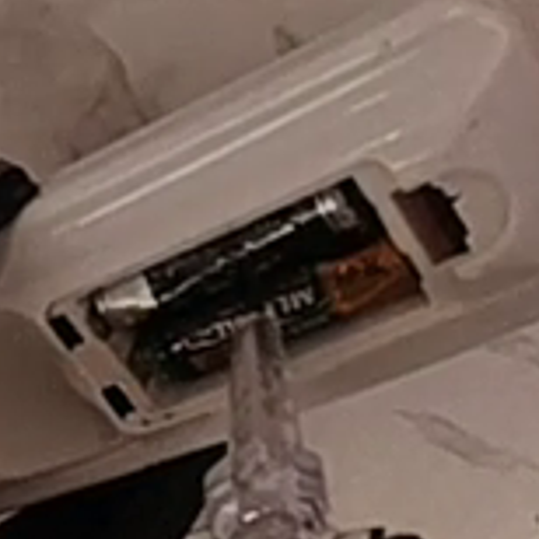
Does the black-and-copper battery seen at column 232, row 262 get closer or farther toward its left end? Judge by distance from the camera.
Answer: Farther
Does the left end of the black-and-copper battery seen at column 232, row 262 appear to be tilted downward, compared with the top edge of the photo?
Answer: Yep
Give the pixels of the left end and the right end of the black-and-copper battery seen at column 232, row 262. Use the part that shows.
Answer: column 91, row 316 and column 372, row 205
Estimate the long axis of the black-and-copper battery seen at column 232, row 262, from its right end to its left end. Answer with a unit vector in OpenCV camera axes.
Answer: x=-0.86, y=0.34, z=0.39
